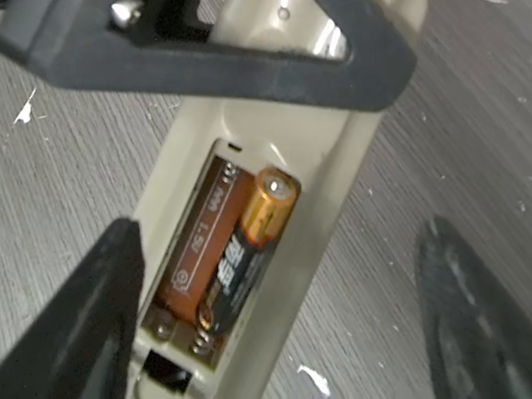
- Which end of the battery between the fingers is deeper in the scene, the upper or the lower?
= The lower end
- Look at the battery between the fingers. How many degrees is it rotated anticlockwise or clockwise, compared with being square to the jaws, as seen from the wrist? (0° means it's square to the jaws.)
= 27° clockwise
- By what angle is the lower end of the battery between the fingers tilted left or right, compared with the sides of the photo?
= 26° left
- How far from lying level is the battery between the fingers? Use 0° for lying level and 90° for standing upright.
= 33°
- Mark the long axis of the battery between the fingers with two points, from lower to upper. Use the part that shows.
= (207, 334) and (284, 173)
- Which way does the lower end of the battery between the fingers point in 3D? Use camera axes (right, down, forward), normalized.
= (-0.42, 0.77, 0.48)
